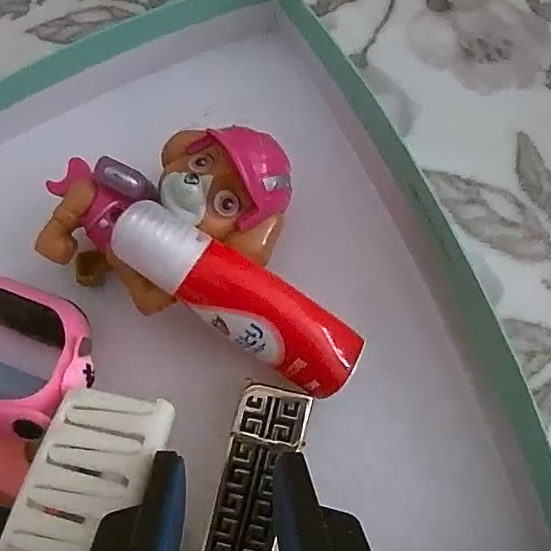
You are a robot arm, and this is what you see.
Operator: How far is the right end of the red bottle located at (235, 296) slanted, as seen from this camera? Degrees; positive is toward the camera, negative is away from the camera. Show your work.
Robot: Ends: right (348, 377); left (121, 215)
Axis, left to right (right, down, forward): [0.81, 0.58, 0.06]
Result: -1
